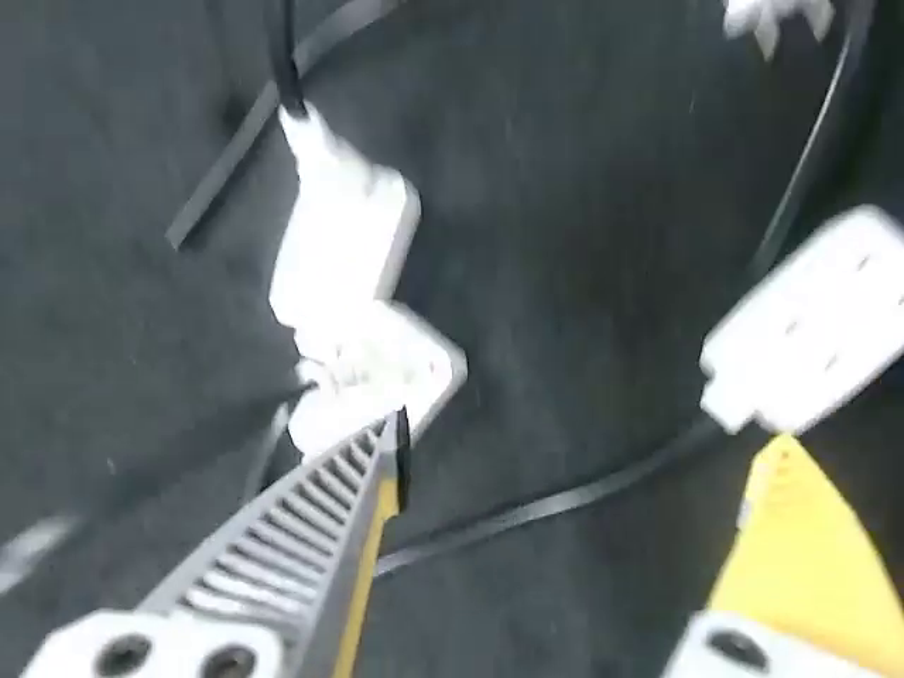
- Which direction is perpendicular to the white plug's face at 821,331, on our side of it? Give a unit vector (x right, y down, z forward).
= (-0.32, -0.11, -0.94)
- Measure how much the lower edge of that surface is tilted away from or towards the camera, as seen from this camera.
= Towards the camera by 7 degrees
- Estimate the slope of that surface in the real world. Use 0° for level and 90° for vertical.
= 8 degrees
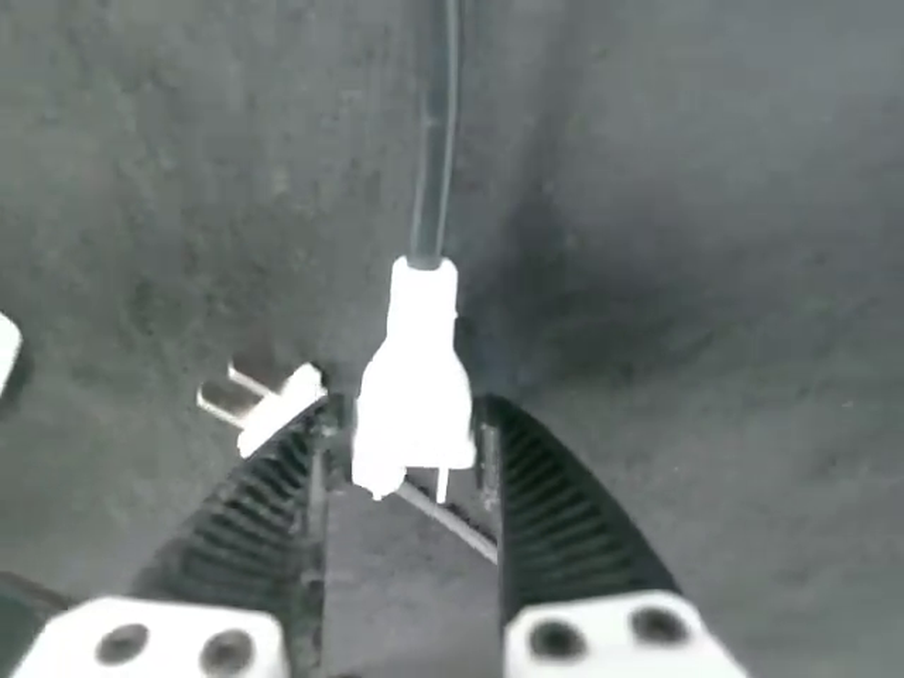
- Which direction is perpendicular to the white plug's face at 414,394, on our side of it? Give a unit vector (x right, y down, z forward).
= (0.01, 0.33, -0.94)
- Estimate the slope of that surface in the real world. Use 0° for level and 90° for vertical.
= 23 degrees
